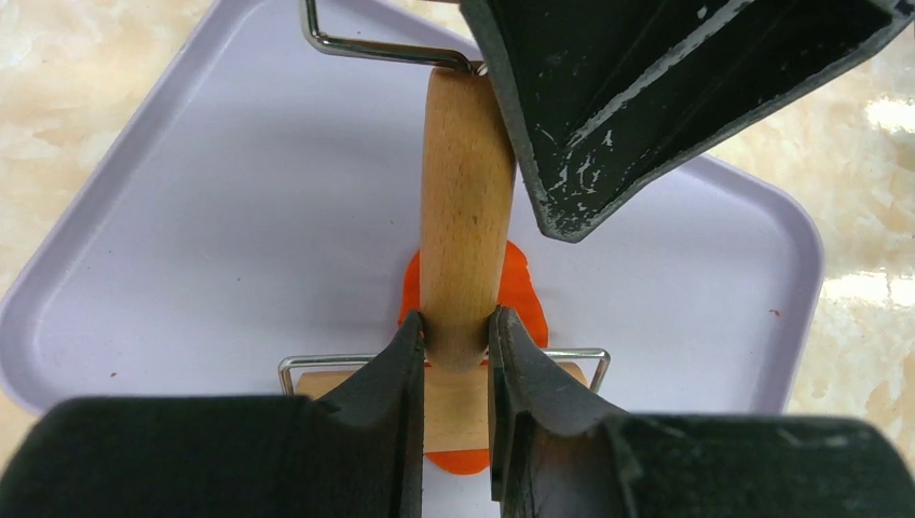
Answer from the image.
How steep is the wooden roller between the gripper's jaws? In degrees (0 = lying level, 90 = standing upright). 41 deg.
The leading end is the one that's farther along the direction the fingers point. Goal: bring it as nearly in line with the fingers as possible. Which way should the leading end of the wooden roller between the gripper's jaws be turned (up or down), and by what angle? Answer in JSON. {"turn": "down", "degrees": 70}
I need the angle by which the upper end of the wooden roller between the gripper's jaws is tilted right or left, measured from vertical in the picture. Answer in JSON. {"direction": "right", "degrees": 2}
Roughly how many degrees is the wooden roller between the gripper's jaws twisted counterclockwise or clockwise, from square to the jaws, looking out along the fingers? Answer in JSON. {"direction": "clockwise", "degrees": 2}
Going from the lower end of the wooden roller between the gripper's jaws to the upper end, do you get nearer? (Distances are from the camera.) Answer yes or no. Yes.
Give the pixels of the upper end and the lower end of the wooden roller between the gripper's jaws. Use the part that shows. [469, 69] and [458, 372]
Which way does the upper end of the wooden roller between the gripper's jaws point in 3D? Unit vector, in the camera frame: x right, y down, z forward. x=0.03, y=-0.87, z=-0.49
